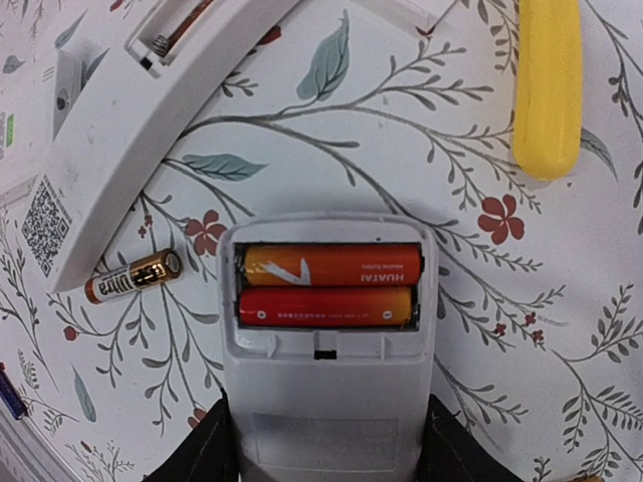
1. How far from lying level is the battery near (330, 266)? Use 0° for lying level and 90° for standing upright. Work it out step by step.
Ends: right (421, 265); left (238, 265)
Axis, left to right (right, down, forward): (1.00, 0.00, -0.10)
Up: (-0.20, 0.08, -0.98)
Result: 6°.
